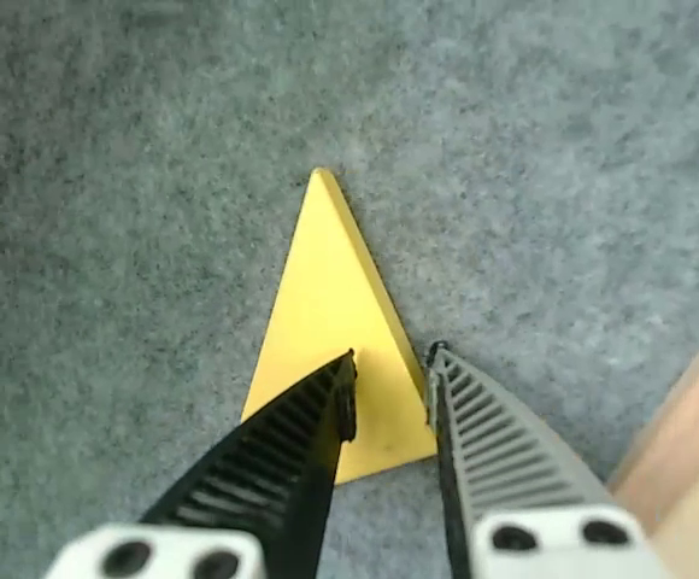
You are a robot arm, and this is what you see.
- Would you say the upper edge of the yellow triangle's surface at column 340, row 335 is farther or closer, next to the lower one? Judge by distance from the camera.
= Closer
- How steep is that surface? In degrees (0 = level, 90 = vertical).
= 3 degrees
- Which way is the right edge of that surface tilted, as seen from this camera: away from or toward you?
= Toward
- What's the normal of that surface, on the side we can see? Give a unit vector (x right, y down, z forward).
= x=-0.38, y=0.23, z=-0.90
